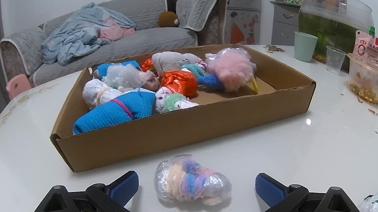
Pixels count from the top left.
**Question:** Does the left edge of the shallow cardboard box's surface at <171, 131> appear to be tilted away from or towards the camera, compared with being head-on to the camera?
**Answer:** towards

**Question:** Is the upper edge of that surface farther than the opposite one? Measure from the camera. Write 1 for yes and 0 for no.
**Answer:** 0

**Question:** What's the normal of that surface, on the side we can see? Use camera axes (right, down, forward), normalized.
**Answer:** x=0.31, y=0.48, z=-0.82

